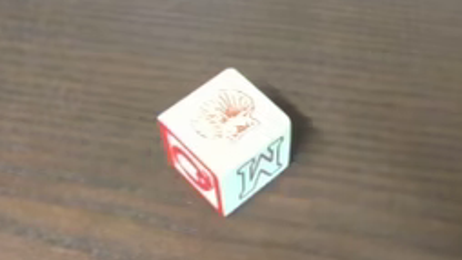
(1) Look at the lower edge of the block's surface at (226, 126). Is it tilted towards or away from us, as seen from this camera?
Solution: towards us
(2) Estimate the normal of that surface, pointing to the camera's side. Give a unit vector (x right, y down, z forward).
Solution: x=-0.05, y=-0.54, z=-0.84
